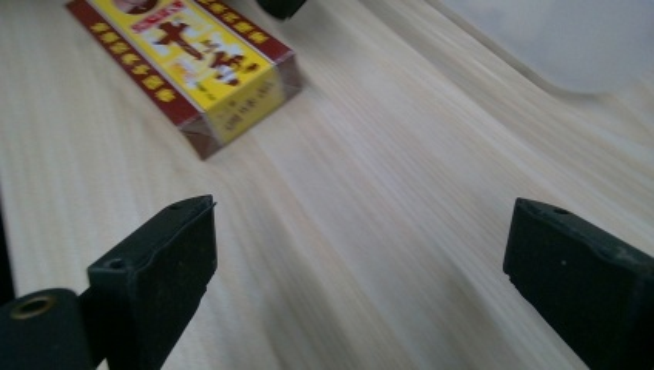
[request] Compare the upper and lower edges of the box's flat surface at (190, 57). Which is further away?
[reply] Upper
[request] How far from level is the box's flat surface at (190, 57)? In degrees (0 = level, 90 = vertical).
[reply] 1°
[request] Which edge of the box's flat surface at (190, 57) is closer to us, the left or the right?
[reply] Right
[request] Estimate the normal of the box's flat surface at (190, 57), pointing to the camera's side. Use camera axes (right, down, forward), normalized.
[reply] (-0.08, -0.46, -0.88)
